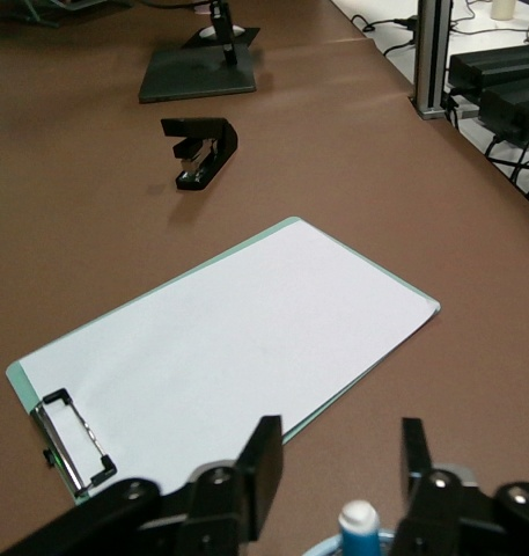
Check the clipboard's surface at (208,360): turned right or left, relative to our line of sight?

left

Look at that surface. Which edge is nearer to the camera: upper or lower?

the lower edge

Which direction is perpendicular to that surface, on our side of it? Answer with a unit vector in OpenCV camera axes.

(-0.16, -0.75, -0.64)

